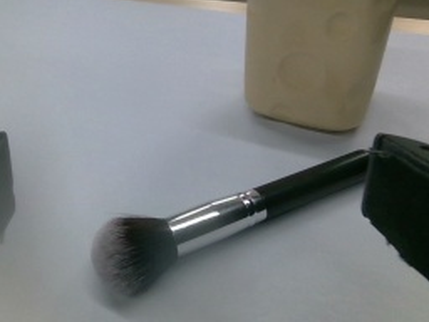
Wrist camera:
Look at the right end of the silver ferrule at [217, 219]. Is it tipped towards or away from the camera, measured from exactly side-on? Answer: away
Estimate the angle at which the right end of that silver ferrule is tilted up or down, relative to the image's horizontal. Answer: 23 degrees up
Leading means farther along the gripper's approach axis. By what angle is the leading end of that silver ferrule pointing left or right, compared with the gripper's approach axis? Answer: 68 degrees right
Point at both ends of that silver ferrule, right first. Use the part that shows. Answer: [262, 201] and [172, 238]
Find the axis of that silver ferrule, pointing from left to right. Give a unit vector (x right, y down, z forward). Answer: x=0.85, y=-0.31, z=0.42
